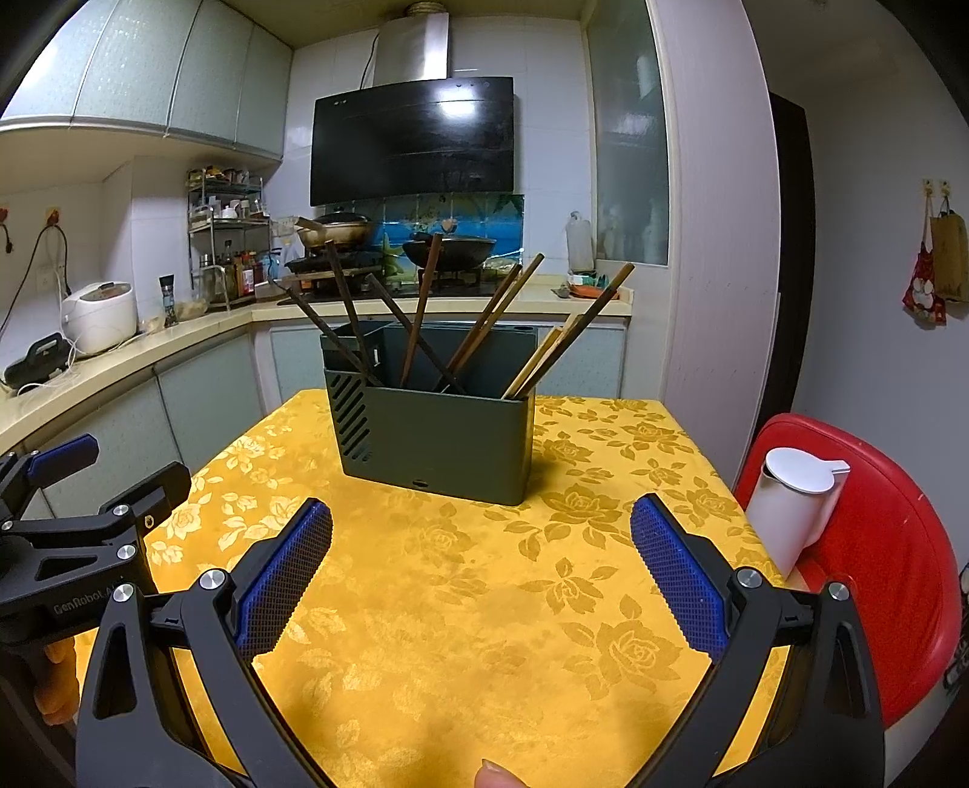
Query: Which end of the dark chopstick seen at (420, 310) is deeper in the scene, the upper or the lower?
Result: Lower.
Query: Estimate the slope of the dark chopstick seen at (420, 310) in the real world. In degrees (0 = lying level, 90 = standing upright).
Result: 71 deg.
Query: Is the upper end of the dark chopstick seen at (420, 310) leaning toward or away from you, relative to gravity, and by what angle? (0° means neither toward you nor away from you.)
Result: Toward by 13 deg.
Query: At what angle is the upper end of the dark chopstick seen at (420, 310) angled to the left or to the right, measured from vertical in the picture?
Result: Right by 13 deg.
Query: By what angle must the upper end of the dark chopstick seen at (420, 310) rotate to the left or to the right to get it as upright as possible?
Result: Turn it left by 15 deg.
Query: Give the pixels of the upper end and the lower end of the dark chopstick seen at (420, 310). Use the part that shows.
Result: (439, 233) and (403, 387)
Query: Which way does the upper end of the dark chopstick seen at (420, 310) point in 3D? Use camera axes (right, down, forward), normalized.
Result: (0.28, -0.82, -0.50)
